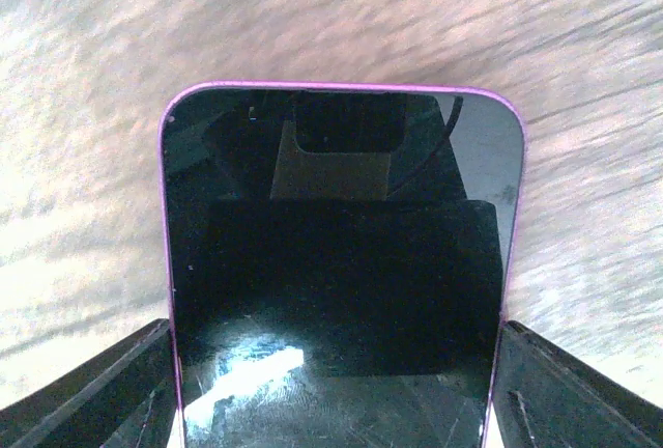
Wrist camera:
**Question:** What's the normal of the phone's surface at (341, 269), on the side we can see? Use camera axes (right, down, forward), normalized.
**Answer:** [0.01, 0.27, -0.96]

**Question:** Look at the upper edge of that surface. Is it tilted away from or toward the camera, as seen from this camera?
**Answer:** Toward the camera.

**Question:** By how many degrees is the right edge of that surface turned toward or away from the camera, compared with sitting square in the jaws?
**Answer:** Away from the camera by 1 degree.

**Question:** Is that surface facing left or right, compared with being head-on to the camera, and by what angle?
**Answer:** Right by 2 degrees.

